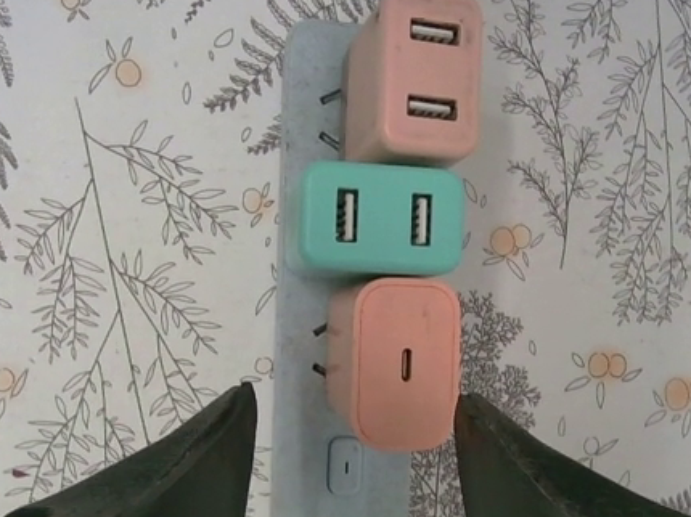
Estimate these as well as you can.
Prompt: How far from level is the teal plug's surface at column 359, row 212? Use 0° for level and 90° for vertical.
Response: 7°.

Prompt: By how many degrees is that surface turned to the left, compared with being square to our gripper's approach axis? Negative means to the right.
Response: -16

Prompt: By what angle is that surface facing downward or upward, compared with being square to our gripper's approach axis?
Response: Upward by 40°.

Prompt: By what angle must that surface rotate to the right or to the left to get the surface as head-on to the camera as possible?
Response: Turn it to the left by 12°.

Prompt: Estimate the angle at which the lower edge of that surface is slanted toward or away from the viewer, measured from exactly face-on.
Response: 0°.

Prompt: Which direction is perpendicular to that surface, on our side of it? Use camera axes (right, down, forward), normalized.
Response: x=0.19, y=0.07, z=-0.98

